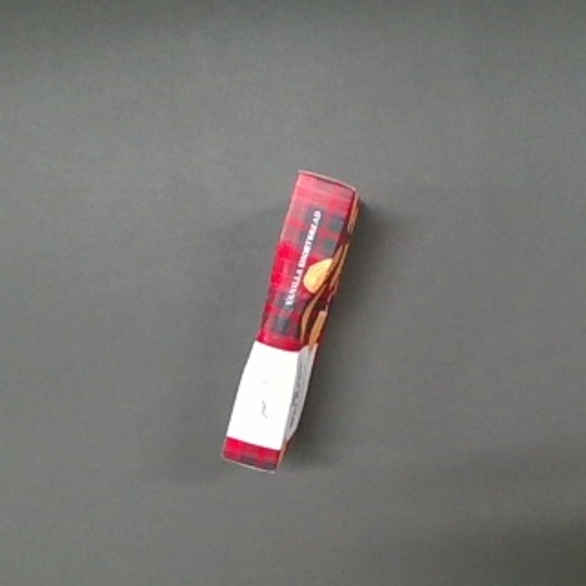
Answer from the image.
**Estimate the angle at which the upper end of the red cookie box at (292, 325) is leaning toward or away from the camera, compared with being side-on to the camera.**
7 degrees toward.

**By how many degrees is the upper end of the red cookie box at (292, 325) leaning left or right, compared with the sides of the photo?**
16 degrees right.

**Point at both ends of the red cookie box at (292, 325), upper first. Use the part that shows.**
(334, 179) and (252, 466)

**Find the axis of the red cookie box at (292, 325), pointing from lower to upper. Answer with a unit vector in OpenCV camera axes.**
x=0.28, y=-0.96, z=-0.08

